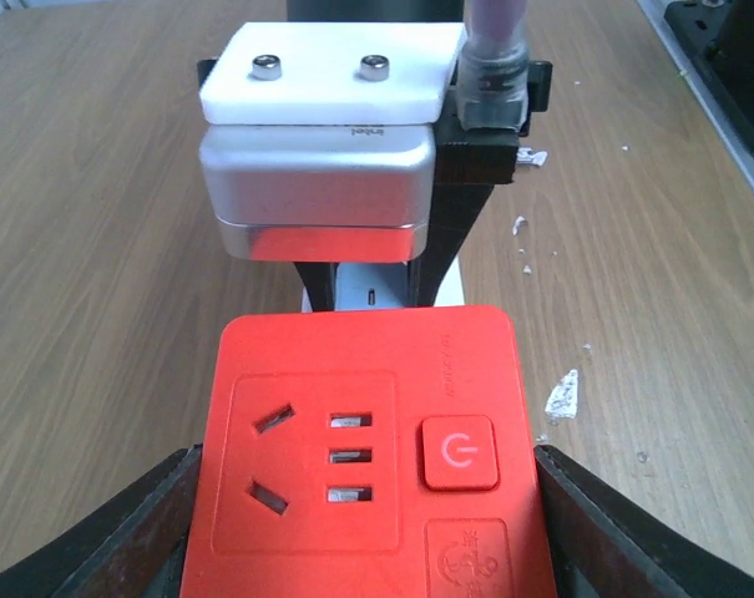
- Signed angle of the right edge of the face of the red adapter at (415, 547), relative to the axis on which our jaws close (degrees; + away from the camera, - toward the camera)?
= -3
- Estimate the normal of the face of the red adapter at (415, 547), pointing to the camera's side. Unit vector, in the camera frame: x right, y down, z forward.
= (-0.04, -0.48, -0.88)
